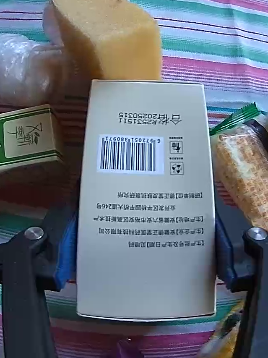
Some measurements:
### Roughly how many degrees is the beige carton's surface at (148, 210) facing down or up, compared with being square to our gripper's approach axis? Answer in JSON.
{"direction": "up", "degrees": 43}

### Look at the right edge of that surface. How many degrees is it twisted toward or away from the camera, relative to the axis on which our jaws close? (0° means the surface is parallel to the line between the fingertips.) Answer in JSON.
{"direction": "none", "degrees": 0}

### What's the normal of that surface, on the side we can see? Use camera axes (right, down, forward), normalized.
x=-0.04, y=-0.24, z=-0.97

